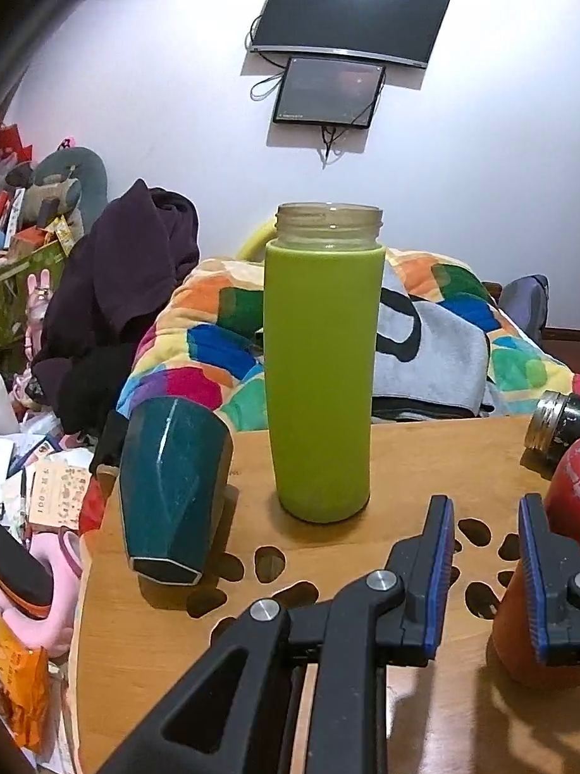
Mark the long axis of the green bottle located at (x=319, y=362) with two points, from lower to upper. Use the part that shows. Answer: (x=325, y=522) and (x=333, y=203)
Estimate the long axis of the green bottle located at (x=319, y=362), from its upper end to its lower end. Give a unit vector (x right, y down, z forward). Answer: x=0.04, y=0.88, z=0.48
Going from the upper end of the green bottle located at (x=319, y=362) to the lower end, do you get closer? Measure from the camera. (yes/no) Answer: No.
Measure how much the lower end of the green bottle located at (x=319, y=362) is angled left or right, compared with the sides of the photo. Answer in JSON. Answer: {"direction": "left", "degrees": 1}
